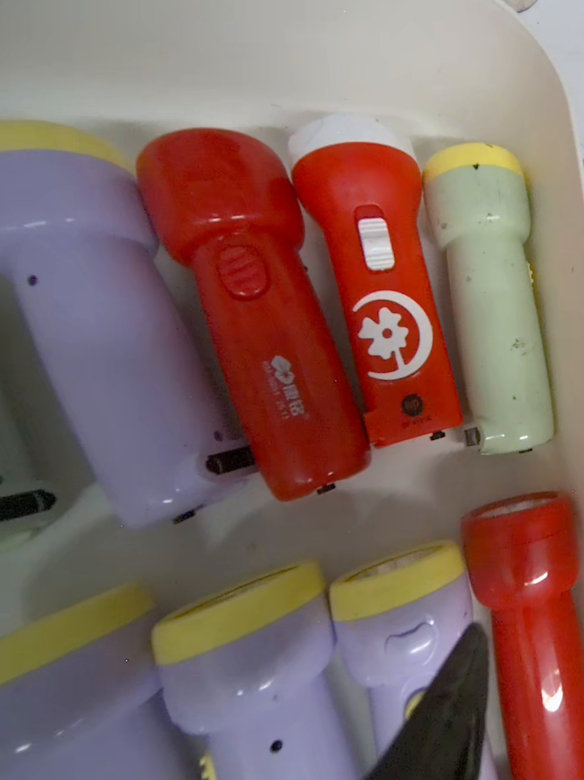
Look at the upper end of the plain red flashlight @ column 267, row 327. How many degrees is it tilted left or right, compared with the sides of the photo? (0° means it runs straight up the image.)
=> left by 19°
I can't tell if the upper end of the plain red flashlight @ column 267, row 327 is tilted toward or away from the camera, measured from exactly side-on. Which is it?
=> away from the camera
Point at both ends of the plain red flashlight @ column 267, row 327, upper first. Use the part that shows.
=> column 198, row 129 and column 324, row 491
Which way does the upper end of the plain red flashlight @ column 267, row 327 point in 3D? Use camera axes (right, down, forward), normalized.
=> x=-0.30, y=-0.94, z=0.19
